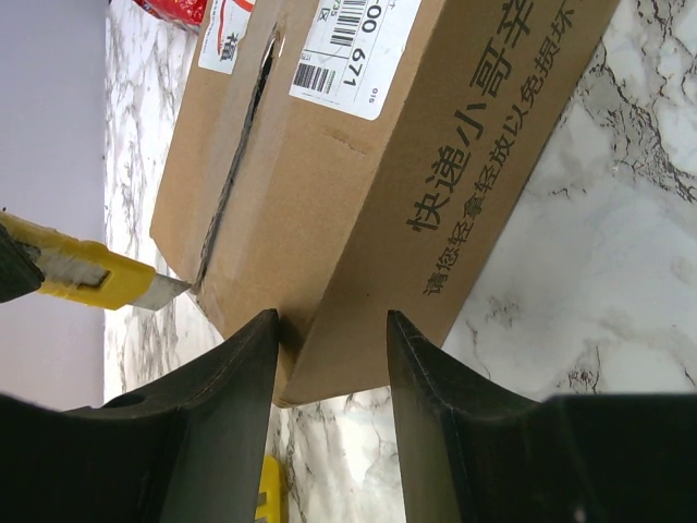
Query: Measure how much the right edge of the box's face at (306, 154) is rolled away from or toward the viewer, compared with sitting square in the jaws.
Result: toward by 43 degrees
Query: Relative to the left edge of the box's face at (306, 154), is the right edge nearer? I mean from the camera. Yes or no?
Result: yes
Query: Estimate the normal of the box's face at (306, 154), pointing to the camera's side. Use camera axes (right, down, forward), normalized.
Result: [-0.69, -0.05, -0.72]
